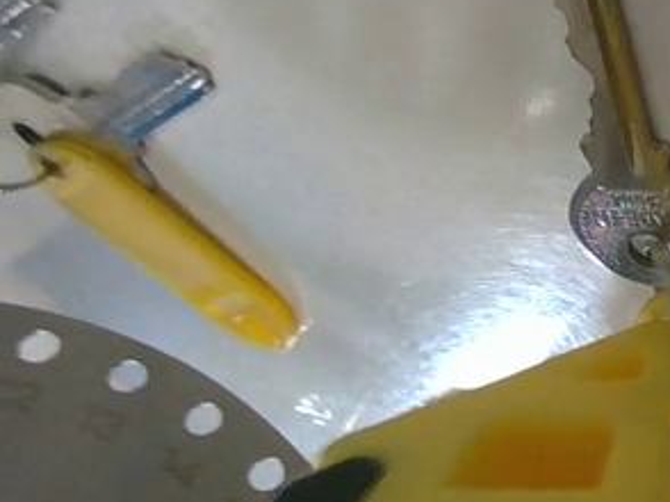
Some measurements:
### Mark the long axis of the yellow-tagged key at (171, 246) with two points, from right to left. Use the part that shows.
(290, 343) and (41, 140)

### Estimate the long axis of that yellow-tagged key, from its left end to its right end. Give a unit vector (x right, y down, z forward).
(0.70, 0.66, 0.26)

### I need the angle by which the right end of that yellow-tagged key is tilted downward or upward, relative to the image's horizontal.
39° downward.

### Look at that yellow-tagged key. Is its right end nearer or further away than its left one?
Further away.

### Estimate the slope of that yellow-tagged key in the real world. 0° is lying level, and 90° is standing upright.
3°.

